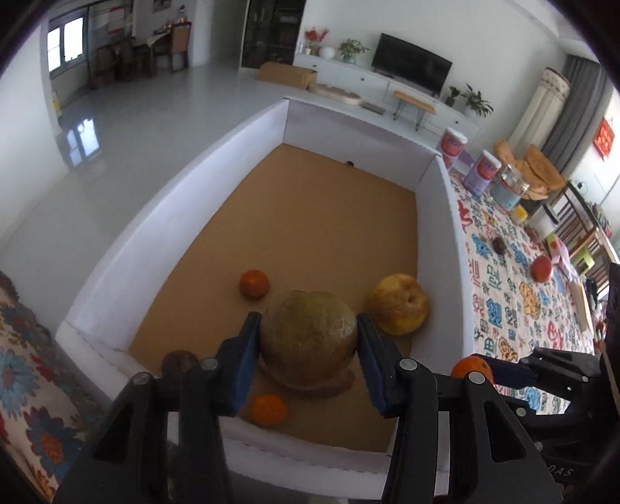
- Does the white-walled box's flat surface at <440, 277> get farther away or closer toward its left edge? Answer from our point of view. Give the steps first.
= Normal (right, down, forward): [-0.94, -0.34, 0.05]
Result: Farther away
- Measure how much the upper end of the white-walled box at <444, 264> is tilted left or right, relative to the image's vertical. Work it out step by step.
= Ends: upper <426, 156>; lower <443, 373>
Result: 4° left
